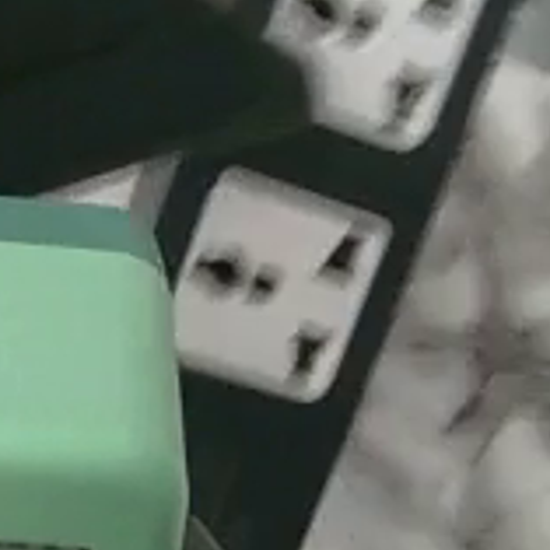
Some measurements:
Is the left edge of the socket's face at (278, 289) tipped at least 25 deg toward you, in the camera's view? No
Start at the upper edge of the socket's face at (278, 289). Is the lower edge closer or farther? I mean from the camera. Farther
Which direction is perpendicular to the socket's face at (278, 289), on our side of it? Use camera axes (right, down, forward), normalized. x=0.27, y=0.21, z=-0.94
